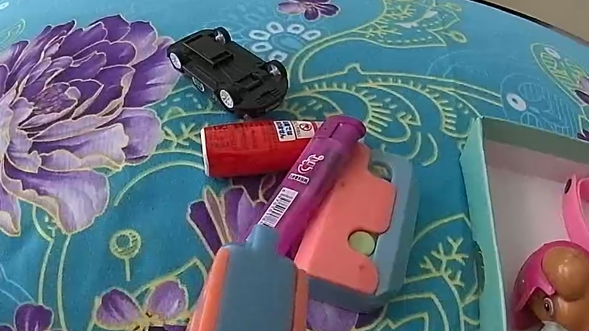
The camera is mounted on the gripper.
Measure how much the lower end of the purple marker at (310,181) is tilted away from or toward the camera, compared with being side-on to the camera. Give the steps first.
Ends: lower (269,247); upper (351,115)
Axis, upper to lower (right, down, forward): x=-0.50, y=0.77, z=-0.38
Result: 23° toward
